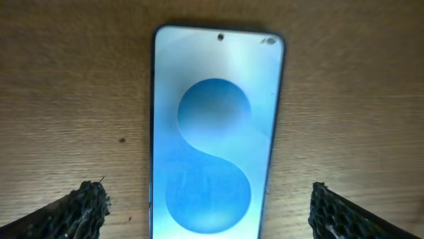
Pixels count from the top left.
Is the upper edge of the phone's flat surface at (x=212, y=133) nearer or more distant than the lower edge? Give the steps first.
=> Normal (right, down, forward): x=0.05, y=0.21, z=-0.98
Result: nearer
